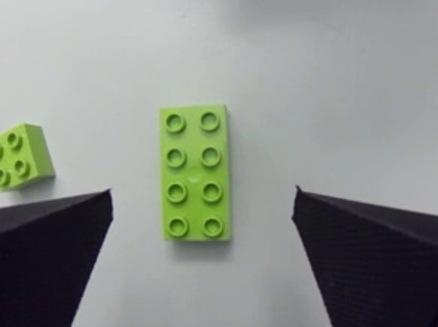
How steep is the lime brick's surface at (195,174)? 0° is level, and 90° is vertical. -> 2°.
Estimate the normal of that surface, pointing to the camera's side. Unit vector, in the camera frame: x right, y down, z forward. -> (-0.05, -0.01, -1.00)
